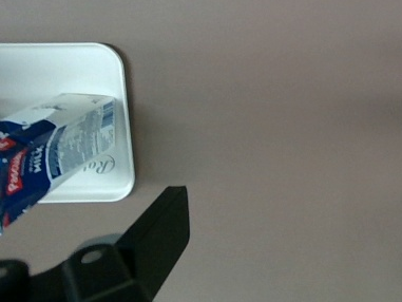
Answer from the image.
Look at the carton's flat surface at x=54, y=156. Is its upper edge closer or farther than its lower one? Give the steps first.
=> Normal (right, down, forward): (0.95, 0.13, -0.29)
Result: closer
